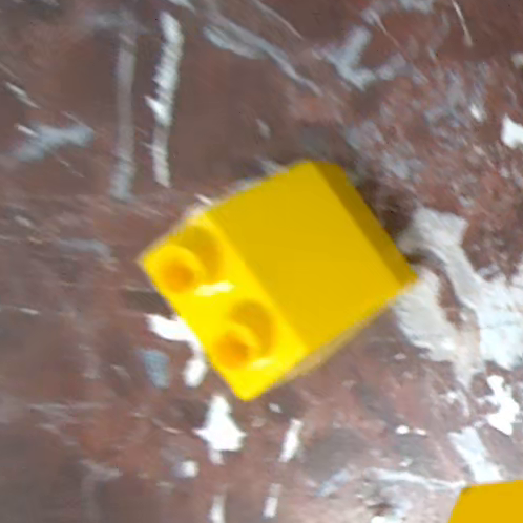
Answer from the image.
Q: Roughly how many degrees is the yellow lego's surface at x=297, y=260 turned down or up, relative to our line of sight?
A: 22 deg up
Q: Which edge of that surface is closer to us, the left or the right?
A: left
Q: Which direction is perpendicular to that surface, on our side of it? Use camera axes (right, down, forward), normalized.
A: x=0.19, y=-0.36, z=-0.91
